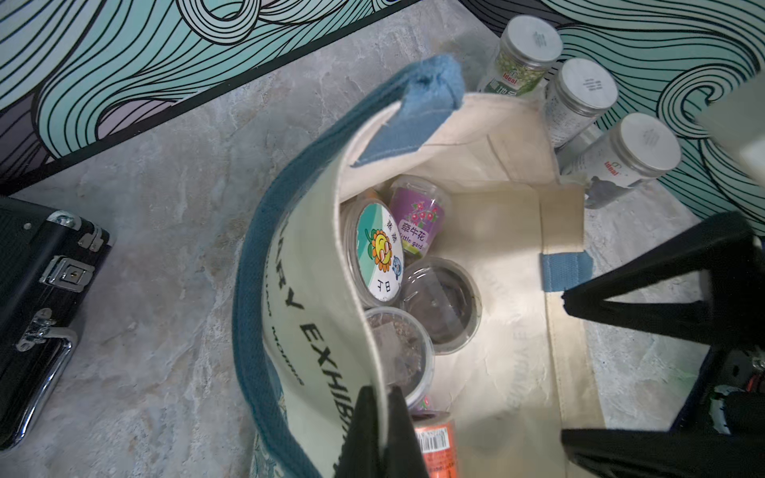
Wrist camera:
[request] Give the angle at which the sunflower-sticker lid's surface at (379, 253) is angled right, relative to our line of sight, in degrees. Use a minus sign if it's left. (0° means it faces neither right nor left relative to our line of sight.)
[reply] 49
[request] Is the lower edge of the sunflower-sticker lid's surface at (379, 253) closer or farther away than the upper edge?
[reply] closer
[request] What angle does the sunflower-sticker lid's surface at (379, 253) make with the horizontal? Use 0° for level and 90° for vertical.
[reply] 41°
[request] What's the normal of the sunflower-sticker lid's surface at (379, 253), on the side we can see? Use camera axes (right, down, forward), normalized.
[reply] x=0.76, y=-0.17, z=-0.63
